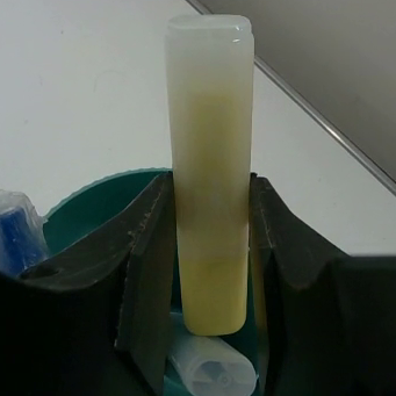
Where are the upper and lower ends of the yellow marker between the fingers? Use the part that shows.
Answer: (213, 15) and (212, 335)
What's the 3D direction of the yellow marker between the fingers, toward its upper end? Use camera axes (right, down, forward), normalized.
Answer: (-0.01, -0.87, -0.49)
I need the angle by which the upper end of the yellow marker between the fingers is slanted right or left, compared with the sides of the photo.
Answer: 0 degrees
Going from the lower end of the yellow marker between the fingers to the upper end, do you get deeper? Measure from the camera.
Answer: Nope
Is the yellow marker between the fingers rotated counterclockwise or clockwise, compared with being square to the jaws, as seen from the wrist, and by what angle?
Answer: 2 degrees clockwise
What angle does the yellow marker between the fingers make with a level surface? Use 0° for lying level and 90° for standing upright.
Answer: 55 degrees
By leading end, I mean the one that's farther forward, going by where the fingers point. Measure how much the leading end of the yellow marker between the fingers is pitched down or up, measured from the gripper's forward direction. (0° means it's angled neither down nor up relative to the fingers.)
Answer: 61 degrees up
